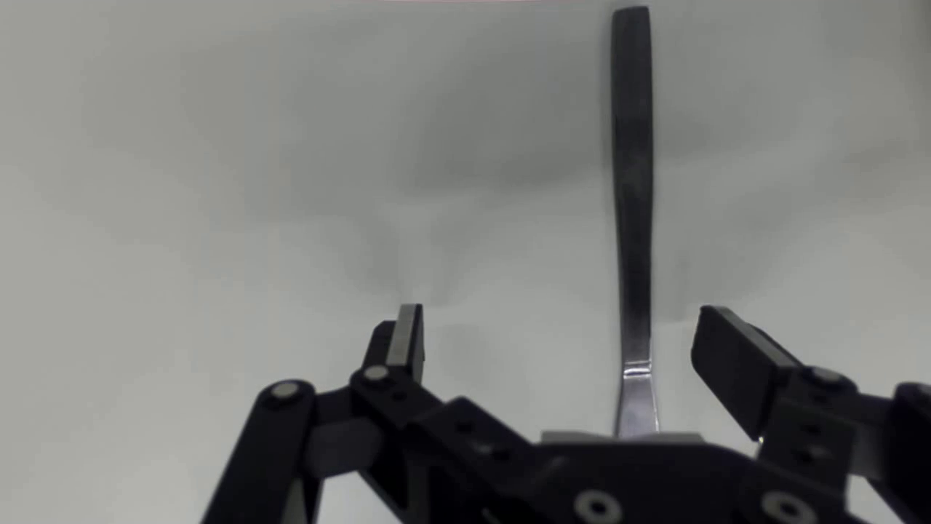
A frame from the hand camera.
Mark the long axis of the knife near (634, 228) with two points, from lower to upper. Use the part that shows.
(639, 440) and (628, 7)

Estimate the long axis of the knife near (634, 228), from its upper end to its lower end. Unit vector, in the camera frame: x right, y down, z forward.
x=0.10, y=0.97, z=0.23

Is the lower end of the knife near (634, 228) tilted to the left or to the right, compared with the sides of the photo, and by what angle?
1° right

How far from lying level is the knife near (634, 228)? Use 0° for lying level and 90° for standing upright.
0°

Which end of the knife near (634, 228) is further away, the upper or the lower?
Lower

